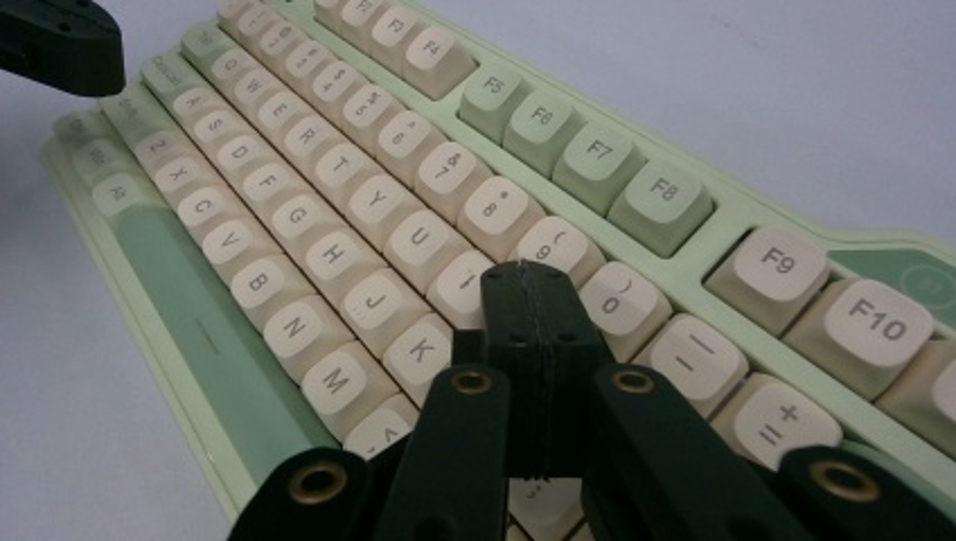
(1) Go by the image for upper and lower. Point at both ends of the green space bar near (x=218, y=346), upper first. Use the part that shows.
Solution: (x=131, y=209) and (x=299, y=473)
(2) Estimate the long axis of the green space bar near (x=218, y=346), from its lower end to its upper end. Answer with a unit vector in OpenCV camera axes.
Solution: x=-0.67, y=-0.59, z=0.46
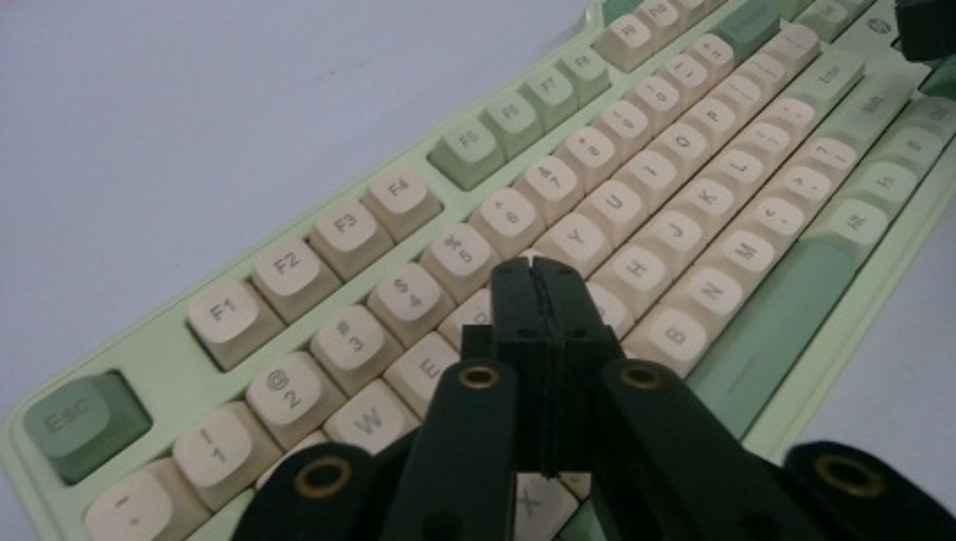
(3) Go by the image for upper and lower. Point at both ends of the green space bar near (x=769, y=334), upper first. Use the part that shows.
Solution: (x=837, y=247) and (x=706, y=414)
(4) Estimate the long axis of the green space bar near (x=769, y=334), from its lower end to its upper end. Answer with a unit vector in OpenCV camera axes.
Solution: x=0.72, y=-0.57, z=0.39
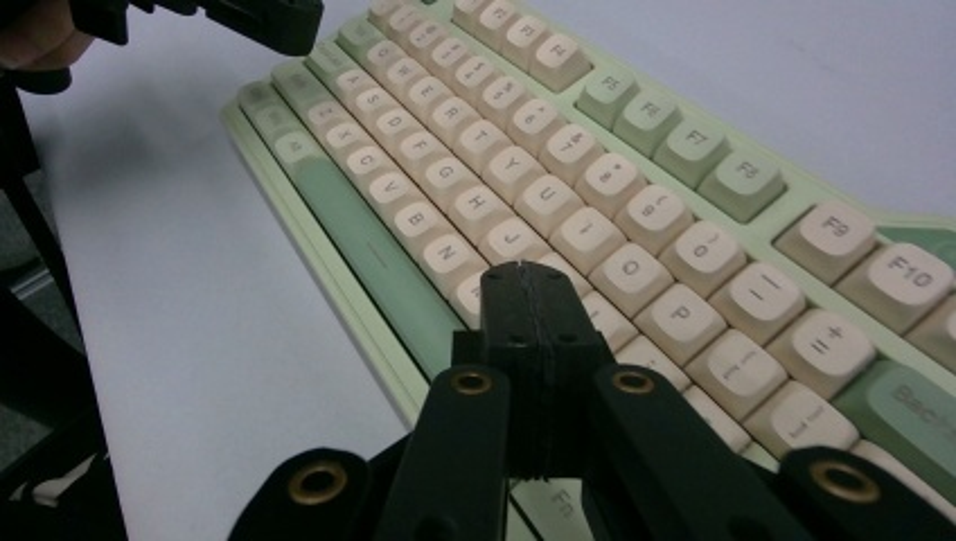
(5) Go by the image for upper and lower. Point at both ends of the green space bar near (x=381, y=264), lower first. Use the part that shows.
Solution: (x=454, y=360) and (x=305, y=163)
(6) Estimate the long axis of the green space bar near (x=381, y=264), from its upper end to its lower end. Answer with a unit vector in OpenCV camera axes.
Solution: x=0.58, y=0.64, z=-0.50
